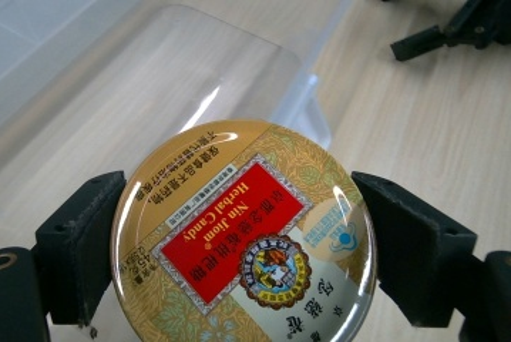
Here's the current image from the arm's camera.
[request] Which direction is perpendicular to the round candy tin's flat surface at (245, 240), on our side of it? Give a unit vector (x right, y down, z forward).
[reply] [0.15, -0.31, -0.94]
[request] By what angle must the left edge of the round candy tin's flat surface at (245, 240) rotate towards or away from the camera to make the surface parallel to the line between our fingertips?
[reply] Turn it away from the camera by 1 degree
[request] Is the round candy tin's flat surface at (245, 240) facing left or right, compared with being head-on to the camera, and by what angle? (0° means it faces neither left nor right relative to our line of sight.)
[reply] Right by 7 degrees
